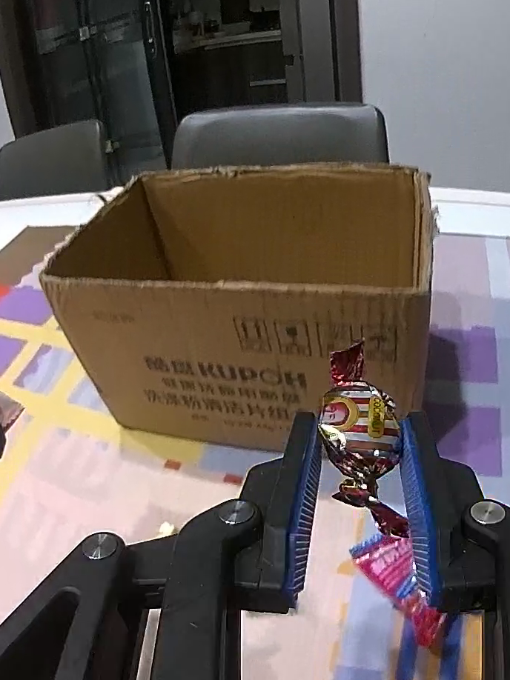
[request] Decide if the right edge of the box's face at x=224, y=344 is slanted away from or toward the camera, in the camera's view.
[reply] Toward the camera.
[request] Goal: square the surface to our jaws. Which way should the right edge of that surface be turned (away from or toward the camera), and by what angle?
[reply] Turn it away from the camera by 7°.
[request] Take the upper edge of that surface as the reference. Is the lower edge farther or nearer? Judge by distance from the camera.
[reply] Farther.
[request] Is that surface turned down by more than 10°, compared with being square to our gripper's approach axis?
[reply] Yes.
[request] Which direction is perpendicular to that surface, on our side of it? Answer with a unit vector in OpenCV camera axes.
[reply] (-0.28, 0.70, -0.66)
